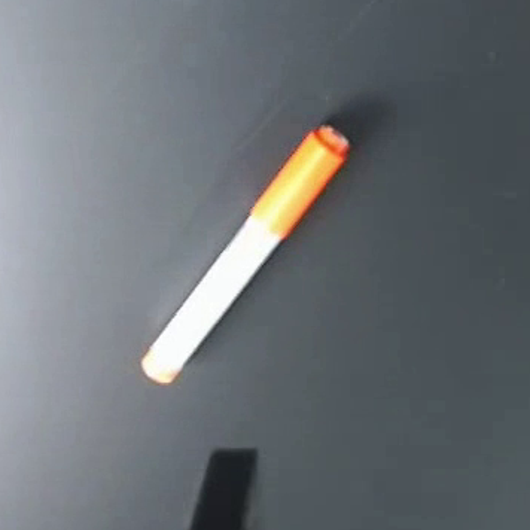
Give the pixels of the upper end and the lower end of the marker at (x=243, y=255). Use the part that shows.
(x=339, y=132) and (x=148, y=377)
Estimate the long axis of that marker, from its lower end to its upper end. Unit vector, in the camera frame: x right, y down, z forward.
[0.57, -0.72, -0.39]
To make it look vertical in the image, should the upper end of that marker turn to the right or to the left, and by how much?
Turn it left by 38 degrees.
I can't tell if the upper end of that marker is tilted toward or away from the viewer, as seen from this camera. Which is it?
Toward.
